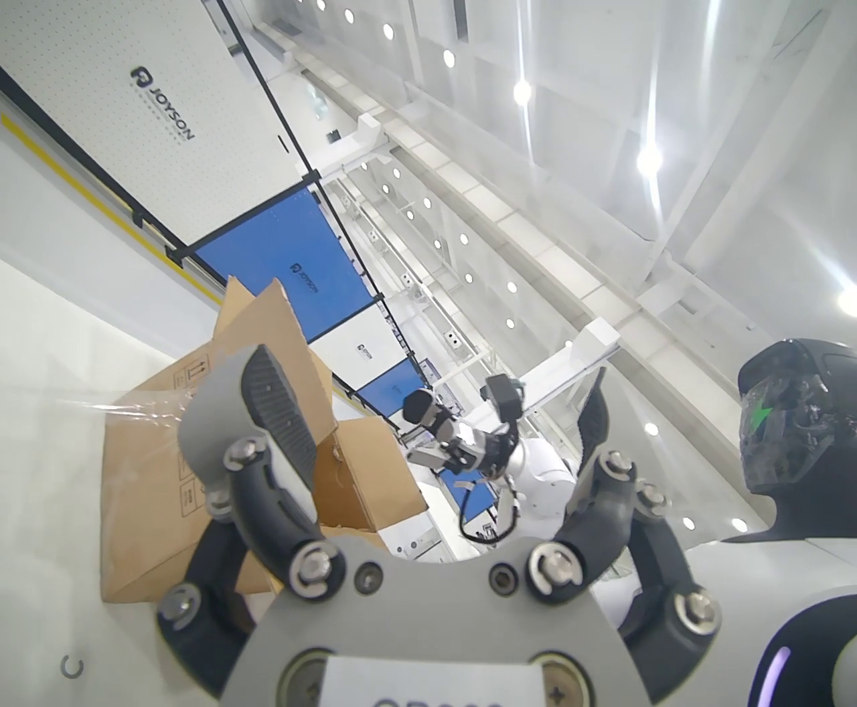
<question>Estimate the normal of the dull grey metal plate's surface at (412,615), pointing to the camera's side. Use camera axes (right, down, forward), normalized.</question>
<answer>x=-0.05, y=-0.81, z=-0.59</answer>
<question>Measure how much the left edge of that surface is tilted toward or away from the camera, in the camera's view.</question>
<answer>away by 5°</answer>
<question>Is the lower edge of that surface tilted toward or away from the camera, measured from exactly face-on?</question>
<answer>toward</answer>
